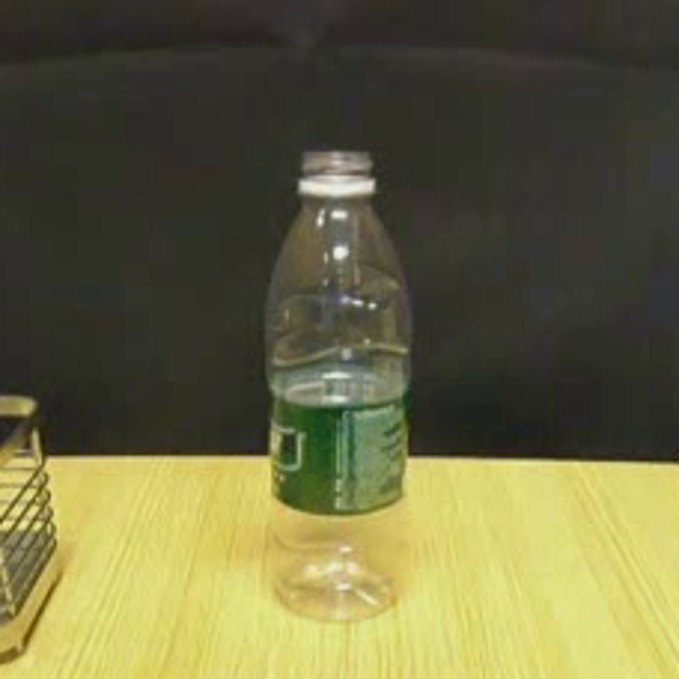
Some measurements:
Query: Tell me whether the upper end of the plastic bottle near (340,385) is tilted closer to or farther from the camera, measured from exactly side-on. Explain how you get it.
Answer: Ends: upper (343,153); lower (333,618)
Axis, lower to upper (right, down, forward): [0.02, -0.99, -0.14]
Result: Closer to the camera
